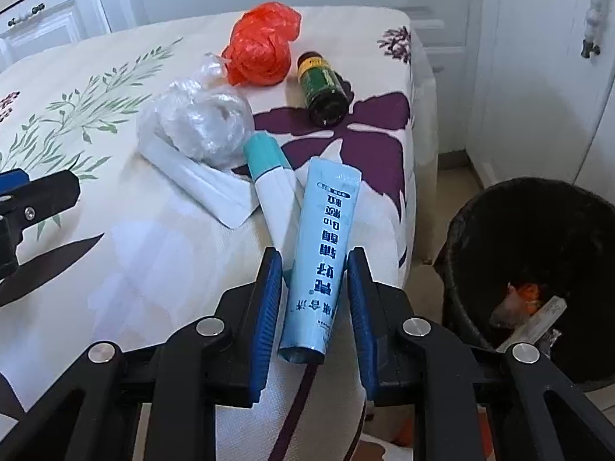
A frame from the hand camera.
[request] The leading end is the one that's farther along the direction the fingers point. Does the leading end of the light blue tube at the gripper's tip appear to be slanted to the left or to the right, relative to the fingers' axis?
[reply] to the right
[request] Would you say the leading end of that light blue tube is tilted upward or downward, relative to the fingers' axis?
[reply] upward
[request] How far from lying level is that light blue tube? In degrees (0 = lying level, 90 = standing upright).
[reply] 8°
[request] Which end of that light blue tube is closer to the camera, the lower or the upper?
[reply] the lower end
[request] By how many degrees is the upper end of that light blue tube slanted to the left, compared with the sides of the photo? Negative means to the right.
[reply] -9
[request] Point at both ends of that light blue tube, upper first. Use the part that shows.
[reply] (335,160) and (303,364)
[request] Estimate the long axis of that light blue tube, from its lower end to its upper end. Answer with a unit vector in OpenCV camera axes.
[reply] x=0.16, y=-0.86, z=0.48
